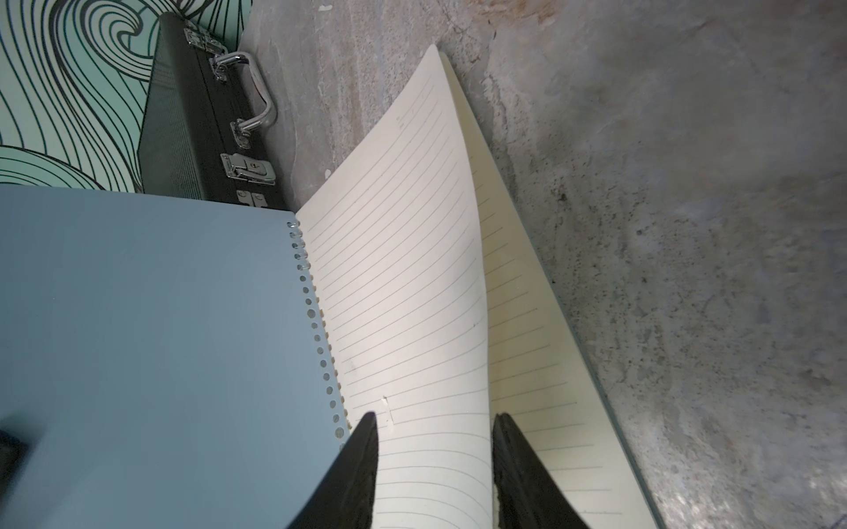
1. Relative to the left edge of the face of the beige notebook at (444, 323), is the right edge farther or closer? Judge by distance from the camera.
Closer
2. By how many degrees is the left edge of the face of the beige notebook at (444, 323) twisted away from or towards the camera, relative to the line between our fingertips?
Away by 37 degrees
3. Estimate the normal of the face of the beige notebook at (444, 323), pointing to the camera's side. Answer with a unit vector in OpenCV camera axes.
[-0.62, 0.01, -0.79]
